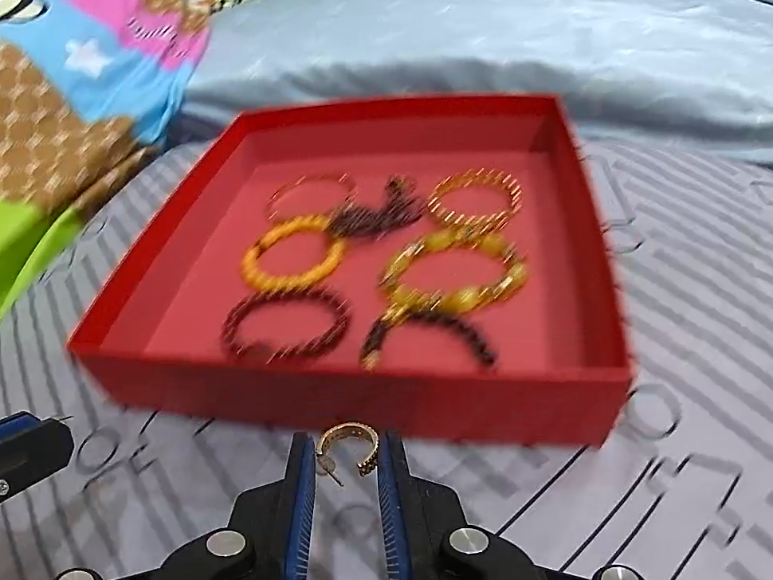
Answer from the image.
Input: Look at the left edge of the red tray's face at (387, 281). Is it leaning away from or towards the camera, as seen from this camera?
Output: away
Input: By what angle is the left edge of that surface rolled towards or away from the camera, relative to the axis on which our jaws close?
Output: away by 11°
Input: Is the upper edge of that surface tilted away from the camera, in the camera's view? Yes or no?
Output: yes
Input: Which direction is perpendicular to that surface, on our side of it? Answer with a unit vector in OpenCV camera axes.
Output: x=-0.13, y=-0.71, z=-0.69
